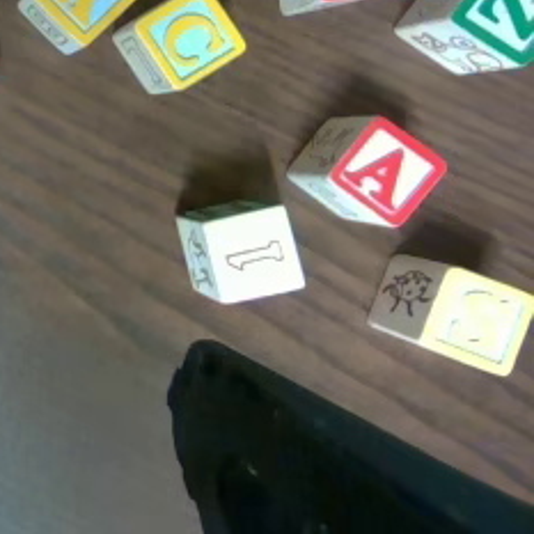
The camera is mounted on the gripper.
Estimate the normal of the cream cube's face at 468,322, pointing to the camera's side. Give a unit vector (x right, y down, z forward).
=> x=0.40, y=0.17, z=-0.90
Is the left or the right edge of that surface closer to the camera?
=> The left edge
